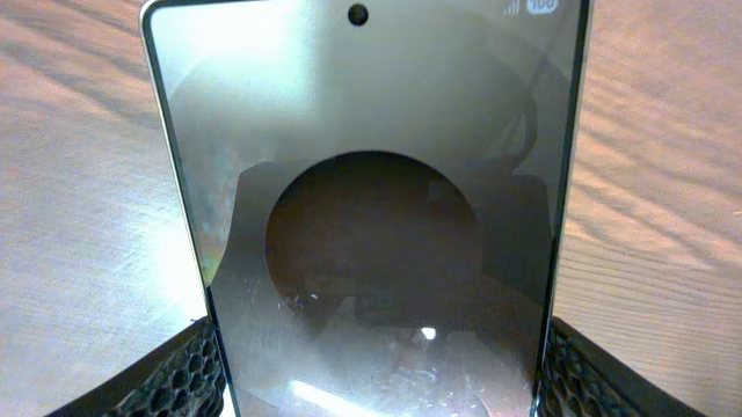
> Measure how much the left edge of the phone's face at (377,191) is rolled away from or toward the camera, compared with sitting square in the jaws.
away by 1 degree
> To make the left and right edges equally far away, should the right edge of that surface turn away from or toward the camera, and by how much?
turn it away from the camera by 1 degree
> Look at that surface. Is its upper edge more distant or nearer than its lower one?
nearer
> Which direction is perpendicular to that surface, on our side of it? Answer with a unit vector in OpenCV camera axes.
(-0.03, 0.37, -0.93)
